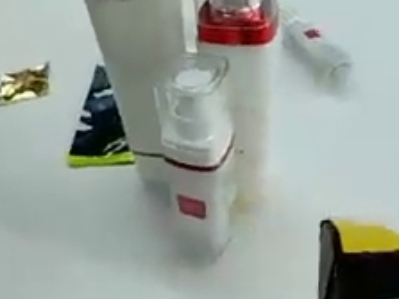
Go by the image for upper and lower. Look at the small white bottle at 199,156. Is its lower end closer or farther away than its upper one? Farther away
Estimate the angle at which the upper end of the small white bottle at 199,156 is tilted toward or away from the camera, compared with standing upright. 7 deg away from the camera
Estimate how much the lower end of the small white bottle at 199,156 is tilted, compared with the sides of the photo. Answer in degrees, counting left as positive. -3
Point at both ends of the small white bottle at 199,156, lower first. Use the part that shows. 203,259 and 191,54
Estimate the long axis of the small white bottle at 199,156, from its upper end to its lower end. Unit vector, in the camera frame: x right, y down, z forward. (0.06, 0.79, 0.62)
